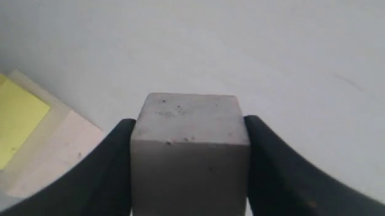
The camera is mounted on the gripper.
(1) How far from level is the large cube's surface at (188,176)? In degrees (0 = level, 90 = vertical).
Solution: 40°
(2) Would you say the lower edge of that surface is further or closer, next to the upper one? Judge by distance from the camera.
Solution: further
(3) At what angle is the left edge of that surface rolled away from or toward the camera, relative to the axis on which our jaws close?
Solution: away by 2°
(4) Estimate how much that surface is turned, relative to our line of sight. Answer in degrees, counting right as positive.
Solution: -1
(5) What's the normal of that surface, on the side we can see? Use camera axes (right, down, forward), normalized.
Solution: [-0.01, 0.35, -0.94]
